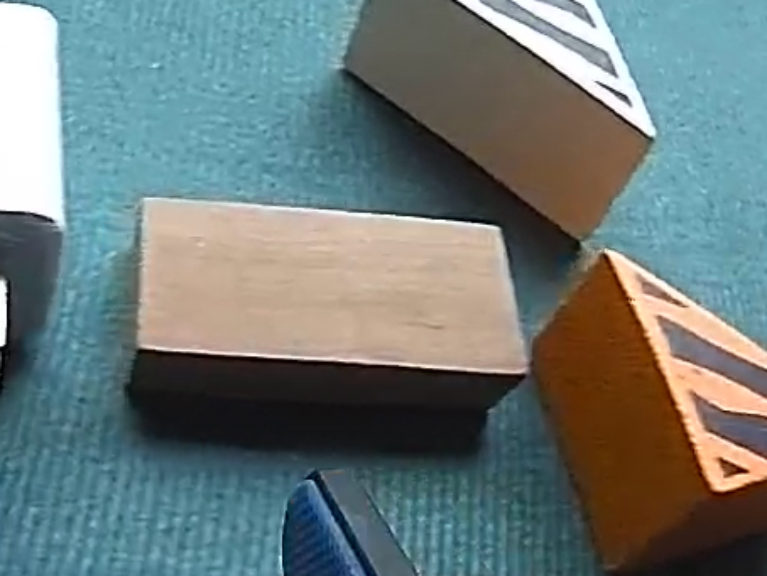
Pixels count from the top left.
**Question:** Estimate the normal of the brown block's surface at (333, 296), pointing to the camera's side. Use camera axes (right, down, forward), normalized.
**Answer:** [0.30, -0.55, -0.78]

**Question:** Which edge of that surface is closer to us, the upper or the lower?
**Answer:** the lower edge

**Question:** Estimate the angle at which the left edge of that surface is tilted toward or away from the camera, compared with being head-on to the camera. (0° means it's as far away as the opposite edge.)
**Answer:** toward the camera by 19 degrees

